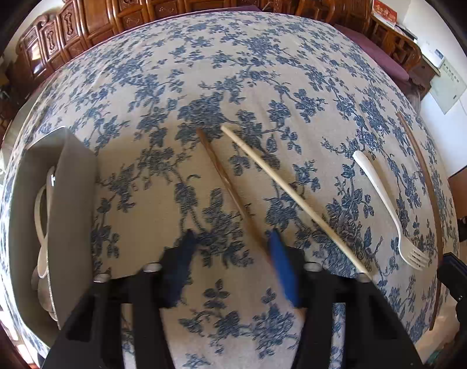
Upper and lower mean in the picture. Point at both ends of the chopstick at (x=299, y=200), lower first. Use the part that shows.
(x=369, y=278) and (x=220, y=127)
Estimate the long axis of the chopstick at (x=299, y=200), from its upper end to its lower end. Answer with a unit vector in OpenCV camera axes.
x=0.67, y=0.69, z=-0.29
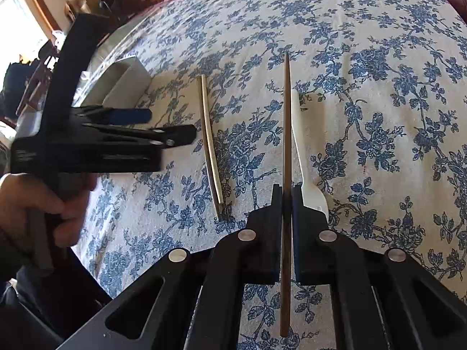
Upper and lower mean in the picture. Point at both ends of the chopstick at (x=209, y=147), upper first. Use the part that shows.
(x=202, y=75) and (x=221, y=219)
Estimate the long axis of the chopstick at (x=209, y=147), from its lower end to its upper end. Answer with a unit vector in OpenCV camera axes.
x=-0.19, y=-0.85, z=0.49
